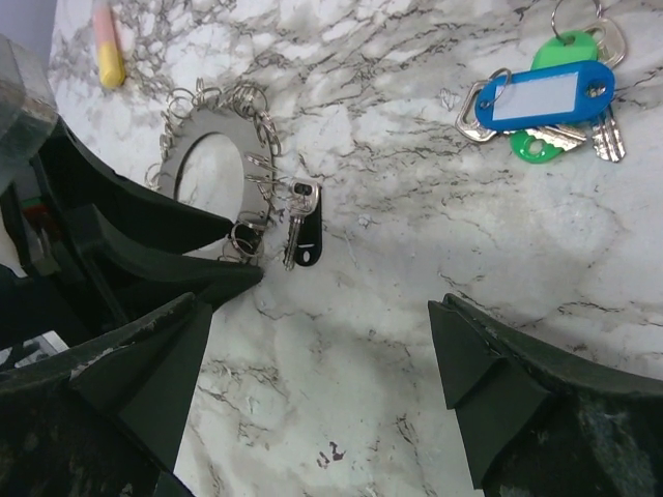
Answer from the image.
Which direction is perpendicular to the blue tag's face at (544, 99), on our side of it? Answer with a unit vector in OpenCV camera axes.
(-0.66, -0.06, -0.74)
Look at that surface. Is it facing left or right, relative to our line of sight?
left
